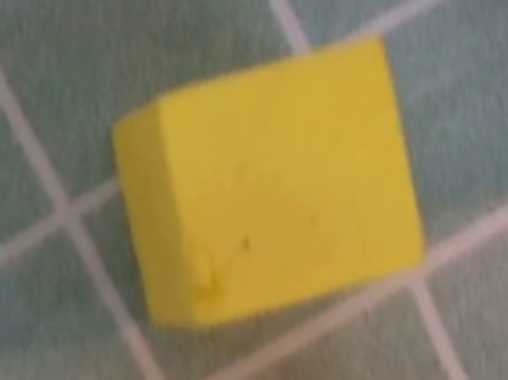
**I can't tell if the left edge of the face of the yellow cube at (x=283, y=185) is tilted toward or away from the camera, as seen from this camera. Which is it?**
Toward the camera

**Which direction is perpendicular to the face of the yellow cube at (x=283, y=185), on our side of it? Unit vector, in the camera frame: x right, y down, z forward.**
(0.28, -0.09, -0.96)

